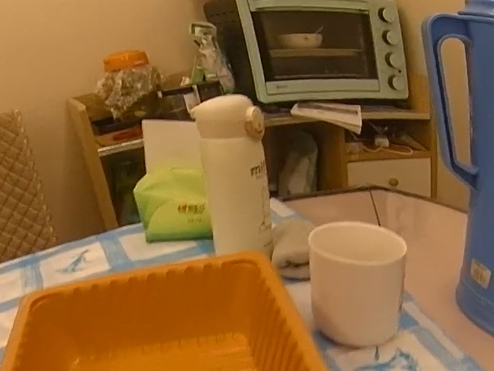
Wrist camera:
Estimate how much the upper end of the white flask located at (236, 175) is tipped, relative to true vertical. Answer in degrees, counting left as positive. -2
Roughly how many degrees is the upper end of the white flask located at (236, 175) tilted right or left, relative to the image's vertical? left by 7 degrees
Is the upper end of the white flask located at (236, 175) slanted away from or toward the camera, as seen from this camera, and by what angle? toward the camera by 16 degrees
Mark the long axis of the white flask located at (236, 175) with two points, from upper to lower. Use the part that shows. (225, 94) and (244, 257)
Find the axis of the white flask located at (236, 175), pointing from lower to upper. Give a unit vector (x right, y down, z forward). x=-0.06, y=-0.95, z=-0.29
